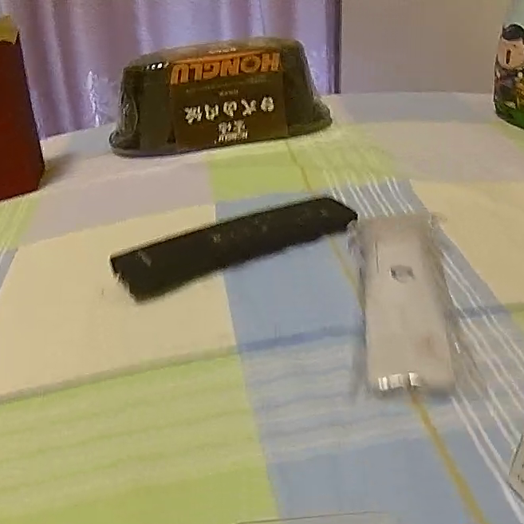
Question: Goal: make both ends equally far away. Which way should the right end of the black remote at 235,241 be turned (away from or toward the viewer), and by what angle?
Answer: turn it 22° toward the viewer

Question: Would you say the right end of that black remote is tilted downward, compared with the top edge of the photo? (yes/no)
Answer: no

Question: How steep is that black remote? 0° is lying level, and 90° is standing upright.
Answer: 0°

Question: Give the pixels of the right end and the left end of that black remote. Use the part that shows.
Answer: 355,207 and 117,283

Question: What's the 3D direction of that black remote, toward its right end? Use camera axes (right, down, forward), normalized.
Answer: (0.87, -0.29, 0.39)

